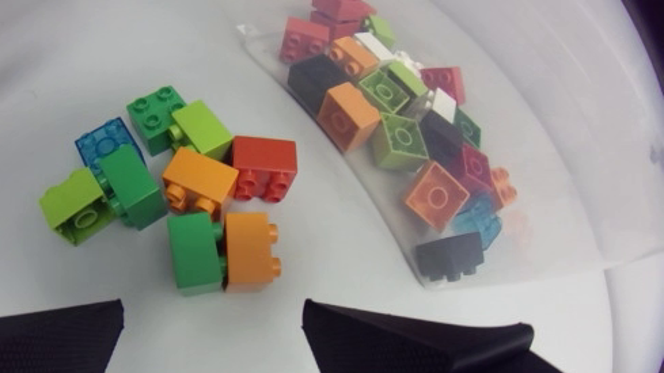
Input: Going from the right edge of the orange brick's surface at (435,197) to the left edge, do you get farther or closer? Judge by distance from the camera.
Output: farther
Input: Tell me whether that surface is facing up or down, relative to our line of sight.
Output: down
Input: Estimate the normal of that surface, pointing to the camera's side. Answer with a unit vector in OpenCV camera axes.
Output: [-0.77, 0.43, -0.47]
